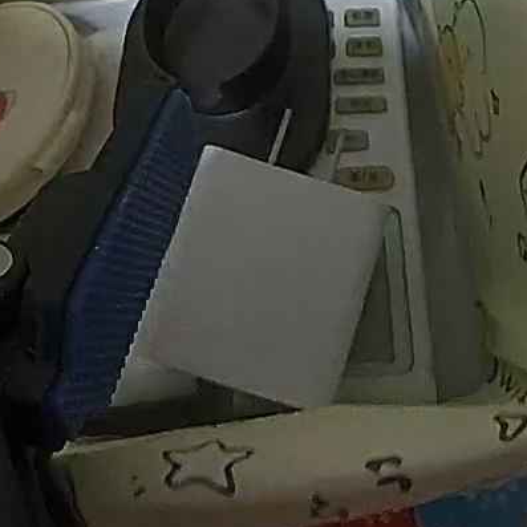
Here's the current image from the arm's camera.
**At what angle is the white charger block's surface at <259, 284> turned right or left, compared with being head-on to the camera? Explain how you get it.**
Normal (right, down, forward): x=0.00, y=-0.14, z=-0.99
Result: 0 degrees

